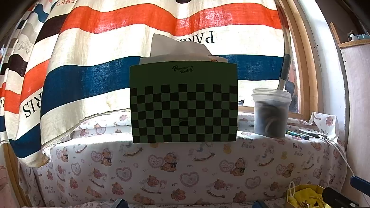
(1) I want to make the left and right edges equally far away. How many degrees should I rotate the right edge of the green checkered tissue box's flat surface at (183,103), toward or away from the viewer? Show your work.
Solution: Normal (right, down, forward): (-0.01, 0.00, -1.00)
Result: turn it away from the viewer by 1°
